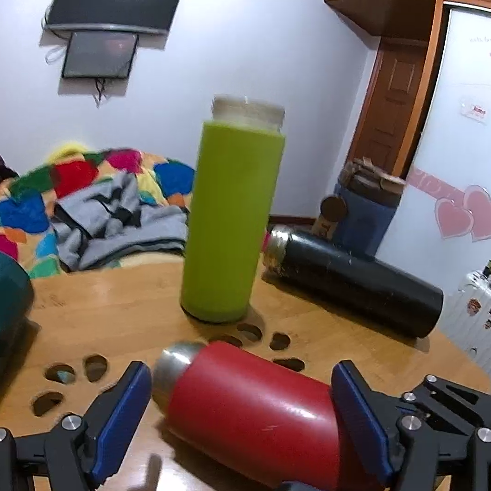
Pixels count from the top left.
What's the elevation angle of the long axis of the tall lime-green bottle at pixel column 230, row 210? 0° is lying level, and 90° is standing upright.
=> 89 deg
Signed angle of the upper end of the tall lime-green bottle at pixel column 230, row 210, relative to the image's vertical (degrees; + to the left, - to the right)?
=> -10
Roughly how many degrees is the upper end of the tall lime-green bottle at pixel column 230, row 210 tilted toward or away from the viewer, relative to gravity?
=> 0 deg
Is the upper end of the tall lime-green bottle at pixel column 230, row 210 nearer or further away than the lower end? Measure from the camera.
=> Nearer
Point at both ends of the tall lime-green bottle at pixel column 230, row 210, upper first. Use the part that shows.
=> column 251, row 99 and column 212, row 322
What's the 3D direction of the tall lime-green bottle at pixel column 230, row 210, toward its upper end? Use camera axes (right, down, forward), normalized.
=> x=0.18, y=-0.90, z=-0.40
